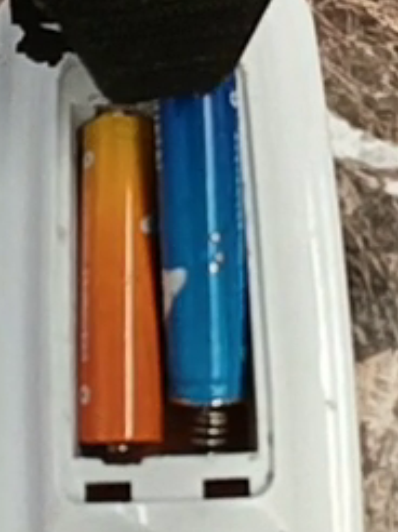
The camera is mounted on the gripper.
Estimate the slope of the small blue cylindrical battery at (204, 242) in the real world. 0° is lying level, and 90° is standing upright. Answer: 5°
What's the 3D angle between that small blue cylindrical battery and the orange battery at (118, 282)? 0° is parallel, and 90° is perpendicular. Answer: 5°
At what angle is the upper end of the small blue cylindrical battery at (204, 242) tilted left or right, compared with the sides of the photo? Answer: 2° left
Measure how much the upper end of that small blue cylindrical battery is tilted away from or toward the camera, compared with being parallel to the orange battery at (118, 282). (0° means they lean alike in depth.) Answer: 5° toward
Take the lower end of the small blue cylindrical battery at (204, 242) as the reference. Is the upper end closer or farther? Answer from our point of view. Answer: farther
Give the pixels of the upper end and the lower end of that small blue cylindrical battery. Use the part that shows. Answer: (199, 79) and (208, 405)
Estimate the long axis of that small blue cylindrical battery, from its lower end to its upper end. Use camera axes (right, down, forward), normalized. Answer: x=-0.02, y=-0.98, z=0.18
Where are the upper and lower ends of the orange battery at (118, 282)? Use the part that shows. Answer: (119, 113) and (119, 450)
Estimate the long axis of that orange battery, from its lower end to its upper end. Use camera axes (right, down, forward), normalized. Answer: x=-0.03, y=-0.96, z=0.27
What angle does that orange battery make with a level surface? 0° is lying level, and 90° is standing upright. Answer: 0°
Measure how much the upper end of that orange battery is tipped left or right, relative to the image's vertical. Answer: 0°
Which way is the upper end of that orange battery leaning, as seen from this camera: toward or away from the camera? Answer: away
